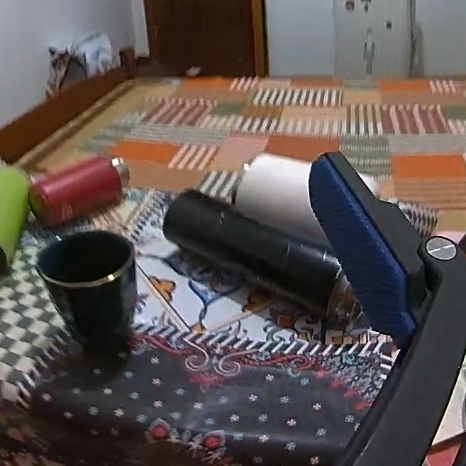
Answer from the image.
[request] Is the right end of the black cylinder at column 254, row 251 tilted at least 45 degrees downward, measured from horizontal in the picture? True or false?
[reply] False
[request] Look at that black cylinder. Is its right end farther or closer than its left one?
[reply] Closer
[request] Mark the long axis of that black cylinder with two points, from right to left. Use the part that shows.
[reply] column 340, row 290 and column 169, row 207
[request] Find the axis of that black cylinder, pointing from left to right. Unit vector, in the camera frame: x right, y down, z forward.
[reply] (0.76, 0.40, -0.51)
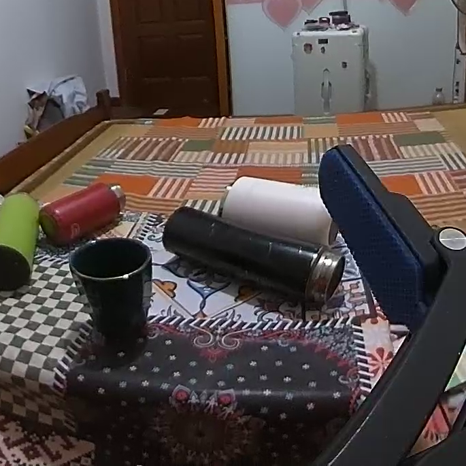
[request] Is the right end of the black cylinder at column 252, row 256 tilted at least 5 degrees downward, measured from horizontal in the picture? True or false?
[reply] True
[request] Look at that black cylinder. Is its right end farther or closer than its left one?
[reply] Closer
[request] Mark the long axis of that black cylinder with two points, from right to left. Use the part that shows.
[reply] column 339, row 283 and column 166, row 224
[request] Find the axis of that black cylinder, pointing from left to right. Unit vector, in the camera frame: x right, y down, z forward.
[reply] (0.83, 0.31, -0.47)
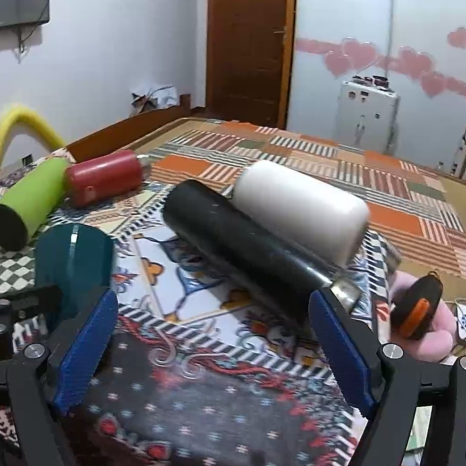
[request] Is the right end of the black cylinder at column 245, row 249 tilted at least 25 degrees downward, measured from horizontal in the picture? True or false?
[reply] True
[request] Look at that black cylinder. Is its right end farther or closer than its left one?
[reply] Closer
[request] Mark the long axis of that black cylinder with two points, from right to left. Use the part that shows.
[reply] column 321, row 304 and column 169, row 193
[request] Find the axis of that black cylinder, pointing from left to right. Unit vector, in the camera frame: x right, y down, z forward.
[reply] (0.68, 0.48, -0.56)
